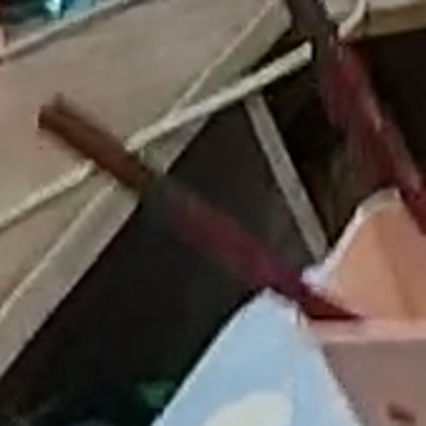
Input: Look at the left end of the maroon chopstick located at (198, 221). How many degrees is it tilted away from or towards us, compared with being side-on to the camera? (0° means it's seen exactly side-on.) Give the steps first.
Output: Ends: left (44, 106); right (355, 332)
Axis, right to left (right, down, forward): x=-0.76, y=-0.54, z=-0.36
Result: 21° towards us
